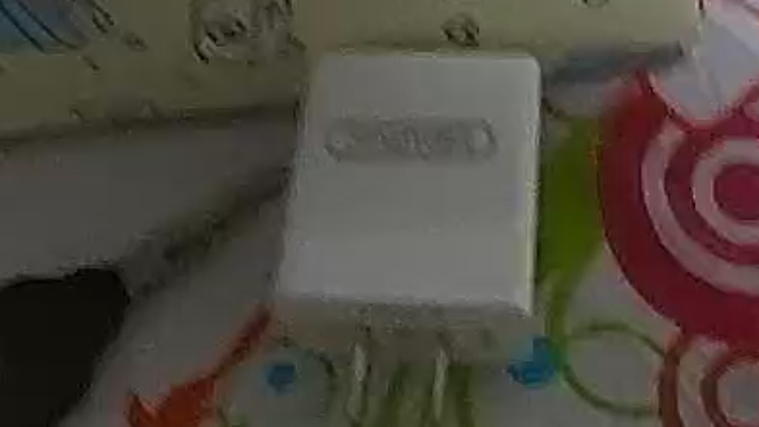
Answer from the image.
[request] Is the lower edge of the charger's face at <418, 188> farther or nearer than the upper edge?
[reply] nearer
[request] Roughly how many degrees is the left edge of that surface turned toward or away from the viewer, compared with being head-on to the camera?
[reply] away by 6 degrees
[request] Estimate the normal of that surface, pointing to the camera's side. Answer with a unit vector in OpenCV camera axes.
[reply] (-0.12, -0.43, -0.89)
